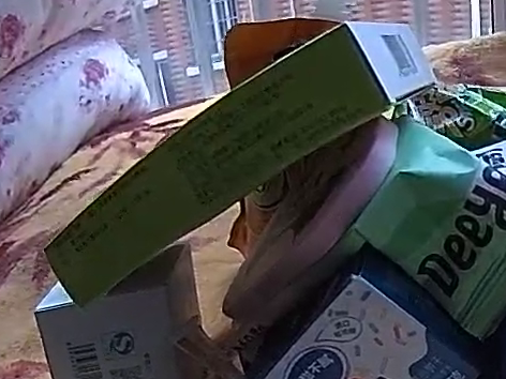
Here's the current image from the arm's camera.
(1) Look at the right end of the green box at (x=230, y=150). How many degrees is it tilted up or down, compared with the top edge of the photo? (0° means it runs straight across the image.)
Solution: Up by 35 degrees
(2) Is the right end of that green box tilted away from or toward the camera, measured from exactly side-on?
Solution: Toward the camera
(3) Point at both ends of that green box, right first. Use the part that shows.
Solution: (x=416, y=38) and (x=63, y=289)
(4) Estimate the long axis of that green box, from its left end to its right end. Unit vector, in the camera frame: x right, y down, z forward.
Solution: (0.75, -0.47, -0.47)
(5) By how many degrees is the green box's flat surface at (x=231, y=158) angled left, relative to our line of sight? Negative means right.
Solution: 25
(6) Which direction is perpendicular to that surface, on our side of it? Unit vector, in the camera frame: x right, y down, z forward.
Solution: (-0.37, 0.29, -0.88)
